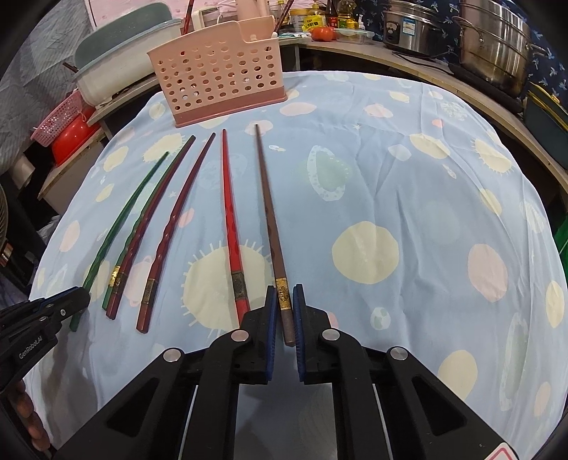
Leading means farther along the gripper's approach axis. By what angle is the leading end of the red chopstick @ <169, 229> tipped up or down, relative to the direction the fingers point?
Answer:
41° up.
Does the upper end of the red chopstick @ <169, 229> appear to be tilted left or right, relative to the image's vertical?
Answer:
Right.
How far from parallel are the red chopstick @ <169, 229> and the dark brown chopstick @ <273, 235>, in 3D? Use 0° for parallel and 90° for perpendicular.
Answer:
11°.
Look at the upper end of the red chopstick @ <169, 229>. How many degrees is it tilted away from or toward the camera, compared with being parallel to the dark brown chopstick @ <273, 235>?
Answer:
7° toward the camera.
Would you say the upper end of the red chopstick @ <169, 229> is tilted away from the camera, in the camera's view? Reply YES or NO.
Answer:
YES
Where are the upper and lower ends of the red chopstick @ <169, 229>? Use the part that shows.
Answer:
<214, 132> and <141, 332>
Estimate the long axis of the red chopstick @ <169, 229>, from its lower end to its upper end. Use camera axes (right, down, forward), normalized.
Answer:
(0.03, -0.81, 0.59)
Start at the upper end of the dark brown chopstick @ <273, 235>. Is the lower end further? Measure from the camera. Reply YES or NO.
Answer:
NO
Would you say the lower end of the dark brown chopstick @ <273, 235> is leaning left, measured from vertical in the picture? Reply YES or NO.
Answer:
NO
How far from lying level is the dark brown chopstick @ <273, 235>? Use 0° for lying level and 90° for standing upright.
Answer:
2°.
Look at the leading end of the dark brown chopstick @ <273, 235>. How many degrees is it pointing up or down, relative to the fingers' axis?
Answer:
40° up.
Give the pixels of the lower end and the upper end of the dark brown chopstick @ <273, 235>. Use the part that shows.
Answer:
<292, 346> and <256, 124>
